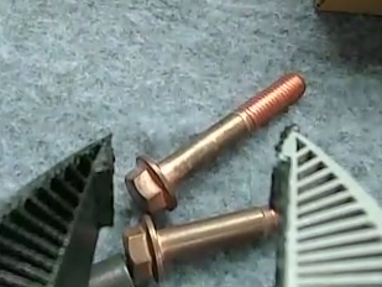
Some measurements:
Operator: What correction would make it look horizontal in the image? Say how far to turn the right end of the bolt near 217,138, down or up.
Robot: turn it 35° down
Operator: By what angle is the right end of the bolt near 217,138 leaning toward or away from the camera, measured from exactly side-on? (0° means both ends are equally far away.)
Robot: 25° away
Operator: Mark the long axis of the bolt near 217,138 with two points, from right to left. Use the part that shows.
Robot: 303,78 and 132,198
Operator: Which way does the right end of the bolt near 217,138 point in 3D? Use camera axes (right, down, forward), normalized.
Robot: x=0.76, y=-0.53, z=0.37
